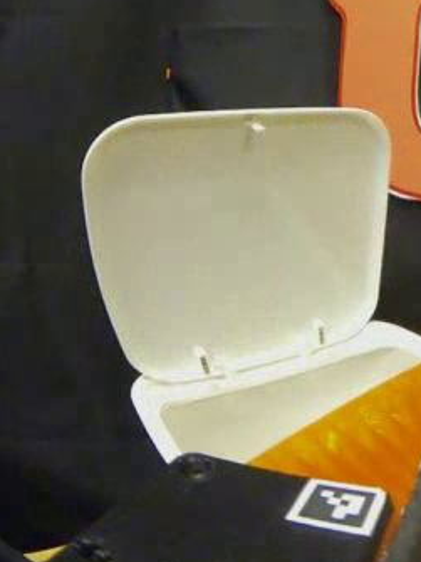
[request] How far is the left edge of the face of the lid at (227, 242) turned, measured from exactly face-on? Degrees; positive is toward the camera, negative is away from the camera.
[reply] 24
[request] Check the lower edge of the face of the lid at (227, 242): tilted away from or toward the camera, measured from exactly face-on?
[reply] Away.
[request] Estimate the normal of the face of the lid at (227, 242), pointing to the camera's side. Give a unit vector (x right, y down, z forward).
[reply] [0.36, 0.40, -0.85]
